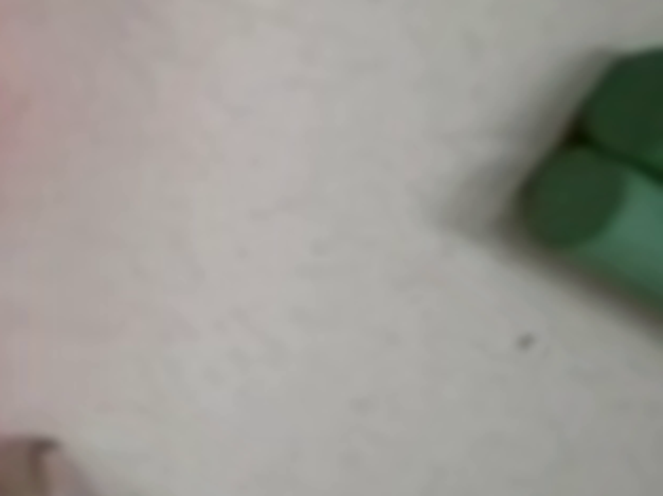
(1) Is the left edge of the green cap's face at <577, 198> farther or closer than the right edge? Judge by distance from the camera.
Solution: farther
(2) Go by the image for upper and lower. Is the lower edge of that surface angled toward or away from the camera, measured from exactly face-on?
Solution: toward
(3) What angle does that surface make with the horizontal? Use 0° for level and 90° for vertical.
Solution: 82°
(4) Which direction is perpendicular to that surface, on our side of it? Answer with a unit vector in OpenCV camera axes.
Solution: (-0.68, -0.23, -0.70)
